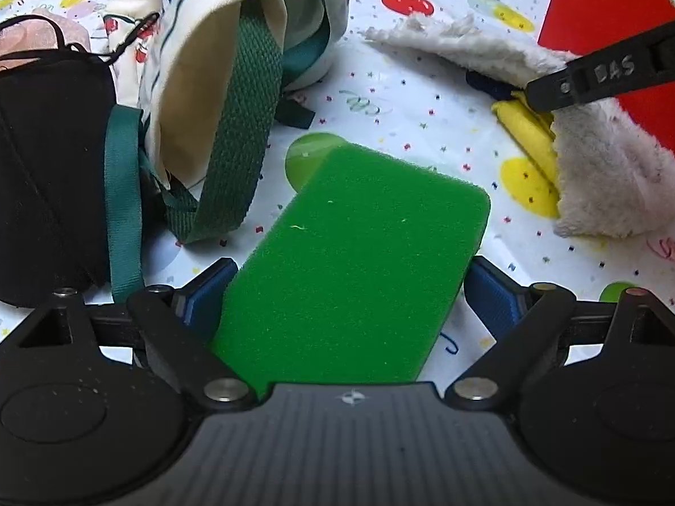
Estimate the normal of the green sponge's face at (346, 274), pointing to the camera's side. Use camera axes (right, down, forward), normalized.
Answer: (-0.08, -0.44, -0.89)
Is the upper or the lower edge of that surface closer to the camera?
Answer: Lower
